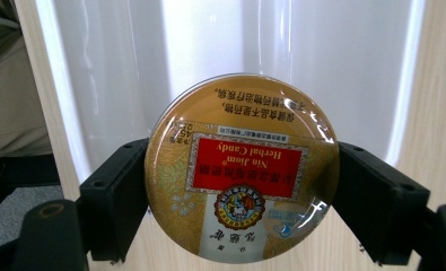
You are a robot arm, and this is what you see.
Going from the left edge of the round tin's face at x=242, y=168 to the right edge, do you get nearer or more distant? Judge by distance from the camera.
More distant
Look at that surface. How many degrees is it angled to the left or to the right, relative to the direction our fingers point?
2 degrees to the right
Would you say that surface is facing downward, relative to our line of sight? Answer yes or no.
Yes
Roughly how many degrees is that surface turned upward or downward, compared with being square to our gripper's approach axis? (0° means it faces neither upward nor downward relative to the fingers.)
7 degrees upward
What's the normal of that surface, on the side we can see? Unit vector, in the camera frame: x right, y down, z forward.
[0.07, 0.18, -0.98]
